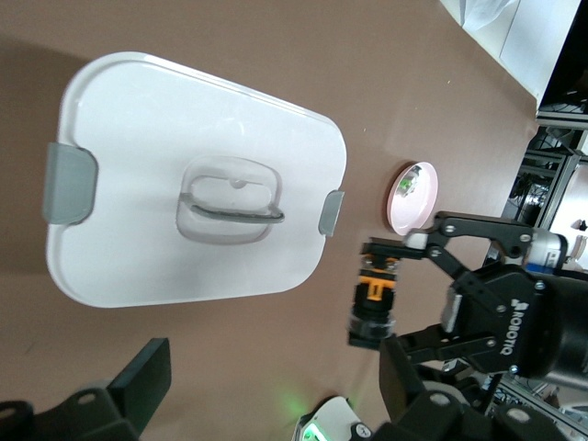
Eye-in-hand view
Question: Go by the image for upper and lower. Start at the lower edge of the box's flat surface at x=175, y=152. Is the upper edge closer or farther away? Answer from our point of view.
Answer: closer

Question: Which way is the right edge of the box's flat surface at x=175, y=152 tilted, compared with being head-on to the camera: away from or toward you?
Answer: away from me

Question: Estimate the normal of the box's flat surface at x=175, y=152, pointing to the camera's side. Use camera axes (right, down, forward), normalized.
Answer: x=0.61, y=0.33, z=-0.72

